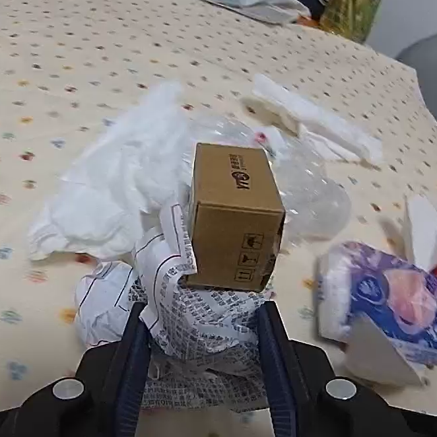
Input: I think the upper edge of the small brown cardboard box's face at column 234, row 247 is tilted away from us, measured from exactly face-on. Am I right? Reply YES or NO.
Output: NO
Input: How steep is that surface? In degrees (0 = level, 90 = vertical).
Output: 78 deg.
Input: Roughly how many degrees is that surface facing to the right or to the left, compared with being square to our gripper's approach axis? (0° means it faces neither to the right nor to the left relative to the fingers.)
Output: To the left by 1 deg.
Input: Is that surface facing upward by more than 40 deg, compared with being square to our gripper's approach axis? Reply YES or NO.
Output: NO
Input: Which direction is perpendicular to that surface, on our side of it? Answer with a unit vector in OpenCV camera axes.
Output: (0.03, 0.52, -0.85)
